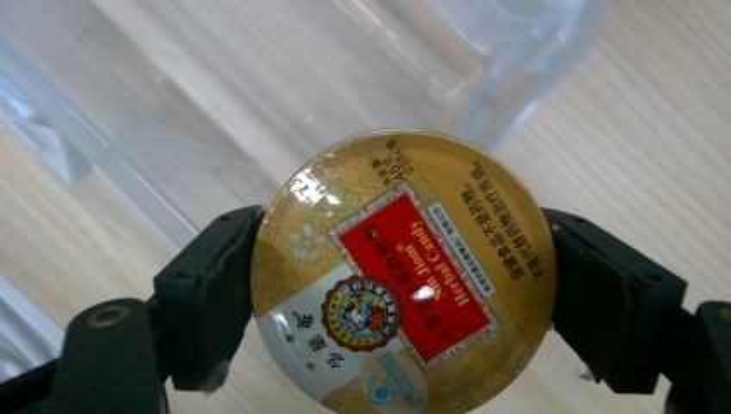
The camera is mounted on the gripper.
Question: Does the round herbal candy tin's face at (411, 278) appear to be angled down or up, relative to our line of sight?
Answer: Down

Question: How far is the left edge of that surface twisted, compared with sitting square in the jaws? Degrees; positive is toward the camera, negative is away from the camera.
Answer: 0

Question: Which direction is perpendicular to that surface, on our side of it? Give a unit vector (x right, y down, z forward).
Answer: (0.01, 0.09, -1.00)

